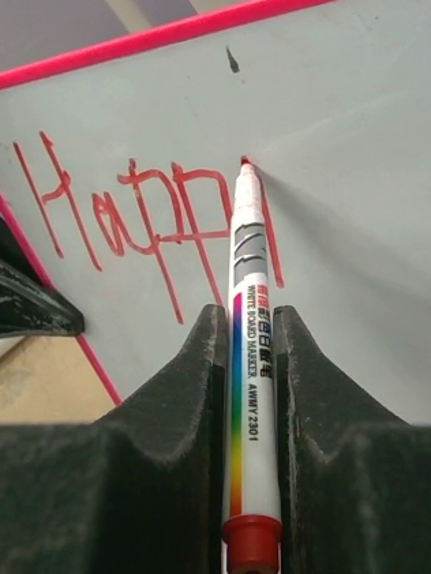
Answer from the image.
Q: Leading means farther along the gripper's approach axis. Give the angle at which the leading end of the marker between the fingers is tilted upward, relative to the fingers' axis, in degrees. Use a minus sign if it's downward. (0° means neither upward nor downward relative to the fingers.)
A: -14
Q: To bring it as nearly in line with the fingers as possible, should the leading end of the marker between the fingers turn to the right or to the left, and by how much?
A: Turn it to the right by 2°
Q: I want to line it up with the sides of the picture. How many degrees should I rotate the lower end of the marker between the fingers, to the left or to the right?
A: Turn it to the left by 1°
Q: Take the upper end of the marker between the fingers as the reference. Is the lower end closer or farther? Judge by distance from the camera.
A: Closer
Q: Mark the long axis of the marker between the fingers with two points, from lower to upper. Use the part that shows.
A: <255, 573> and <245, 160>
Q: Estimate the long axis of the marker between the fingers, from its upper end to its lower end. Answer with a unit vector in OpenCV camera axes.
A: x=-0.03, y=0.58, z=-0.81
